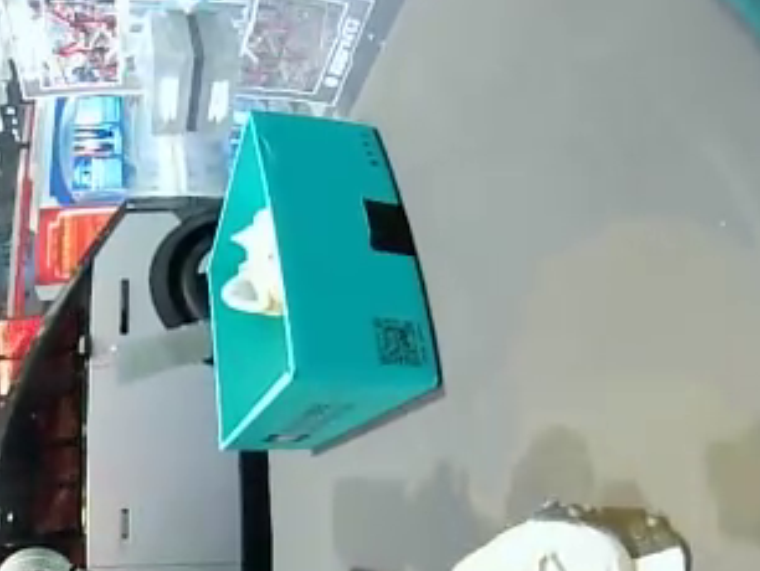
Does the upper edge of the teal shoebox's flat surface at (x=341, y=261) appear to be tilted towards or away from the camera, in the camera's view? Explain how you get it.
Normal (right, down, forward): [0.45, -0.45, -0.77]
Result: Away

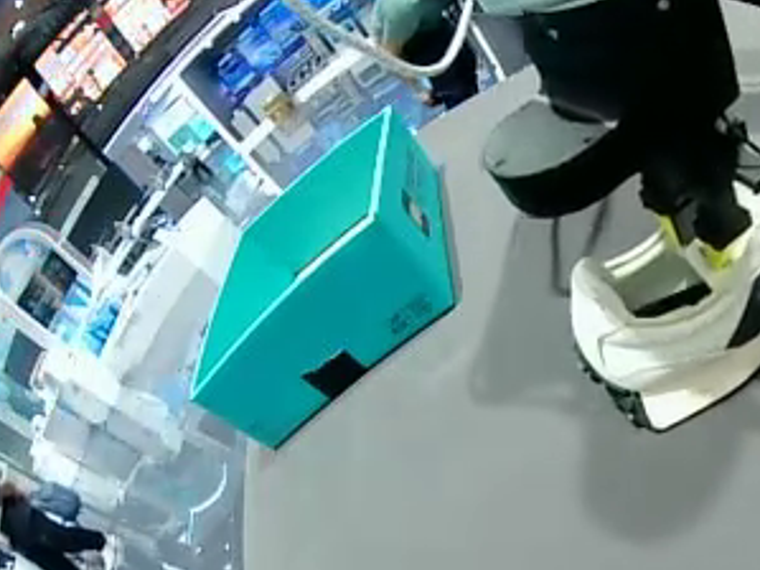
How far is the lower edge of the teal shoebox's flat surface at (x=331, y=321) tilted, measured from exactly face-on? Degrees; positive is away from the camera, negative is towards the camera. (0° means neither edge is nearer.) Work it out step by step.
Normal (right, down, forward): [0.04, 0.55, -0.84]
Result: 37

